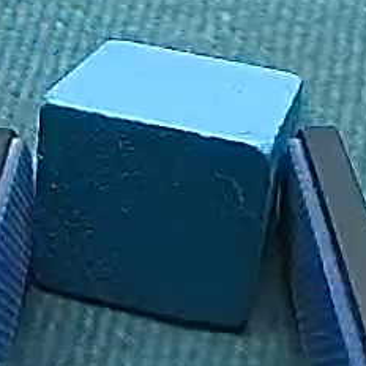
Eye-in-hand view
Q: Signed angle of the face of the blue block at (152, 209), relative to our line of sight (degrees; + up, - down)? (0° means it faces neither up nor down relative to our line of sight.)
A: -27
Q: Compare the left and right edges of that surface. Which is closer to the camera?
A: the right edge
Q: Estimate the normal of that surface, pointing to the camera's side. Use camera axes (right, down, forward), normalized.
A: x=-0.23, y=0.41, z=-0.88
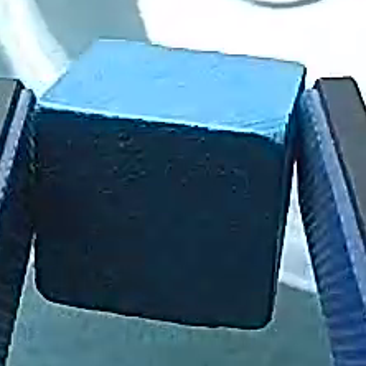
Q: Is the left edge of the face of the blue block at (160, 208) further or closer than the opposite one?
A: further
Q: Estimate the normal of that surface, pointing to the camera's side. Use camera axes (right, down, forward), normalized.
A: x=-0.14, y=0.55, z=-0.82
